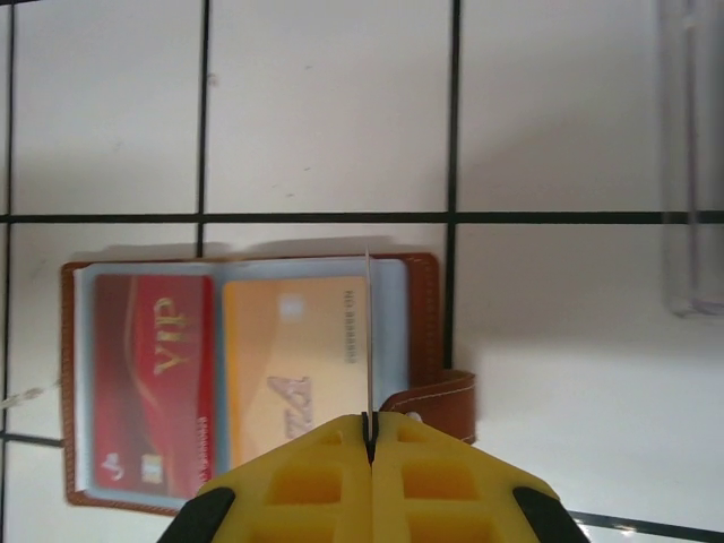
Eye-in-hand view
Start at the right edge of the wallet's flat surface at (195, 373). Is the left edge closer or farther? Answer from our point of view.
Farther.
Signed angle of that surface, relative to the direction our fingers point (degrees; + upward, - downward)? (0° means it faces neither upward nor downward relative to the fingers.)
26
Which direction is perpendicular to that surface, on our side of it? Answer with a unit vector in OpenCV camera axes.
(-0.24, 0.00, -0.97)
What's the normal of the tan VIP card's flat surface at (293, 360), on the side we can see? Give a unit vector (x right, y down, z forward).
(-0.22, -0.01, -0.98)
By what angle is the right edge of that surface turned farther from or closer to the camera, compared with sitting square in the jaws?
12° closer.
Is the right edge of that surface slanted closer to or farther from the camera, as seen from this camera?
Closer.
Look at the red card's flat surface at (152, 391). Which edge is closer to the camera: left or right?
Right.
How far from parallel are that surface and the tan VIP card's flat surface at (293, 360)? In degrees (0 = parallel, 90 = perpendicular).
2°.
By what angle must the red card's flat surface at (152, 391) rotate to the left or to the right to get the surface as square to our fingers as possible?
Turn it 15° right.
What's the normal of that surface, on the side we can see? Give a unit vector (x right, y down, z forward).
(-0.25, 0.00, -0.97)
